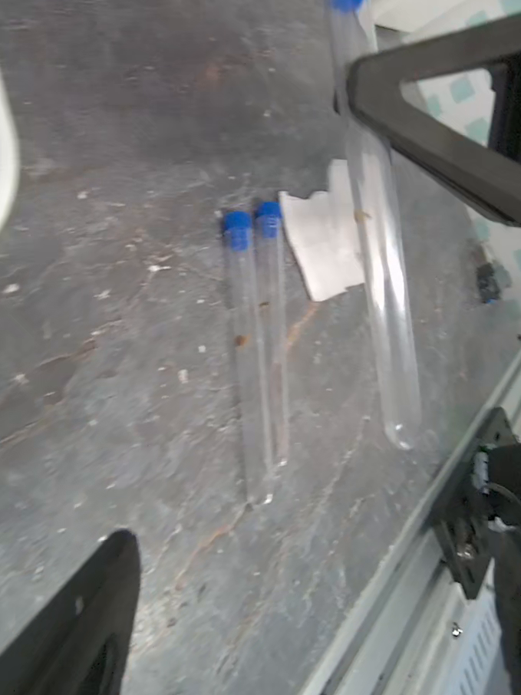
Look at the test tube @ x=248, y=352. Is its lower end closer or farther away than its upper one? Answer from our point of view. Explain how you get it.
Ends: lower x=262, y=504; upper x=236, y=210
Axis, upper to lower (right, down, forward): [0.11, 0.97, -0.22]
Result: closer
